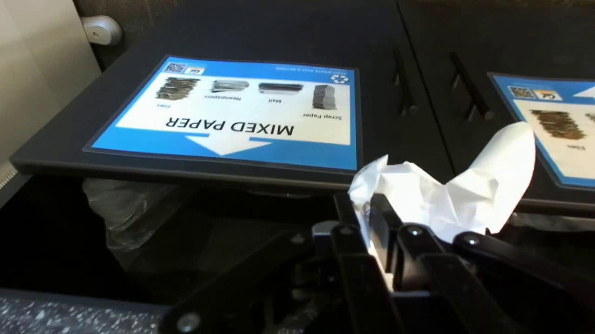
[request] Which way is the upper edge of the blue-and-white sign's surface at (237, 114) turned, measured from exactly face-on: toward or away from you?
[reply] Away from me.
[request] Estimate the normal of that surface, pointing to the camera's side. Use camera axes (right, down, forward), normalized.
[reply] x=0.02, y=-0.73, z=-0.68
